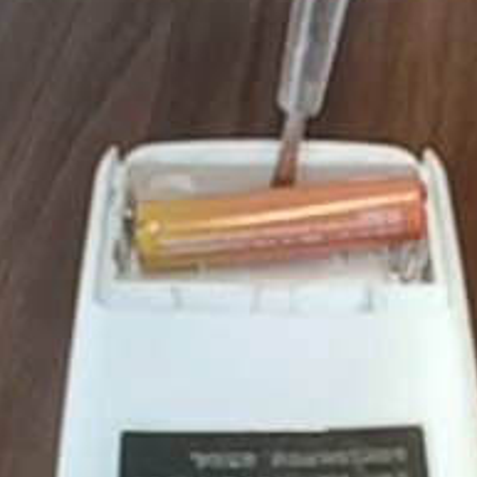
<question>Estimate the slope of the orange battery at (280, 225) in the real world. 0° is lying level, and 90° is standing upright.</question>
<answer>26 degrees</answer>
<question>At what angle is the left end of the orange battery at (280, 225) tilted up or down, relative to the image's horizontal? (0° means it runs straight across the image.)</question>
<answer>down by 6 degrees</answer>
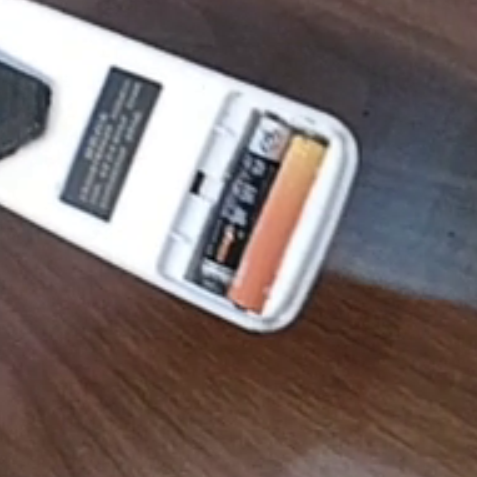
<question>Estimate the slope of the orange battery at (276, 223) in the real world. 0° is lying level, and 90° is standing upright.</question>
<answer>9 degrees</answer>
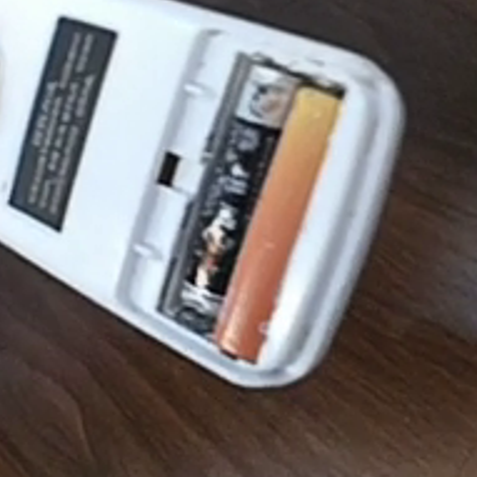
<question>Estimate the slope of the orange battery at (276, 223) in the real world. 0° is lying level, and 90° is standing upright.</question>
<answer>13 degrees</answer>
